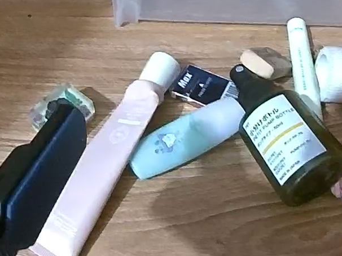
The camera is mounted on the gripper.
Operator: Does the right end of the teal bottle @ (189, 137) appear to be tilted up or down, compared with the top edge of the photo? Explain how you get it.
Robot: Ends: right (246, 103); left (130, 169)
Result: up
